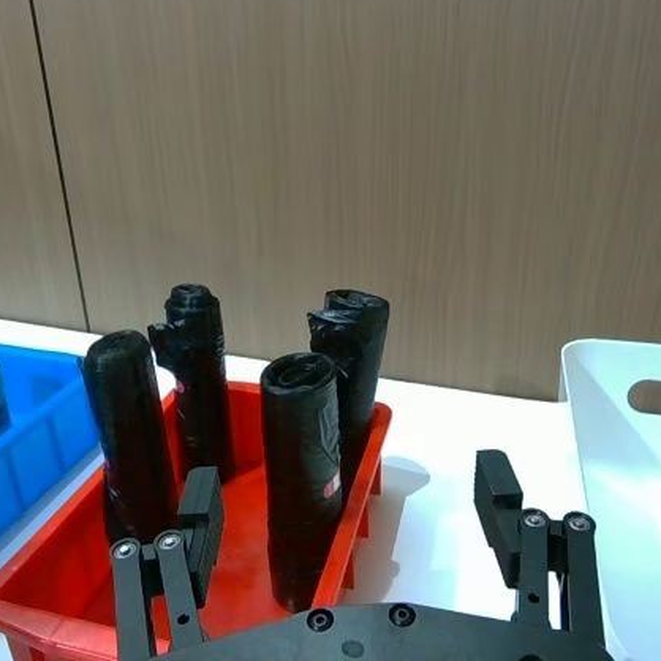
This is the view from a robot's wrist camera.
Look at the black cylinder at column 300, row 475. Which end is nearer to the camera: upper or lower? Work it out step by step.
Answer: Ends: upper column 299, row 353; lower column 301, row 611
Axis, lower to upper (right, down, forward): (0.01, -0.90, -0.44)
Result: The upper end
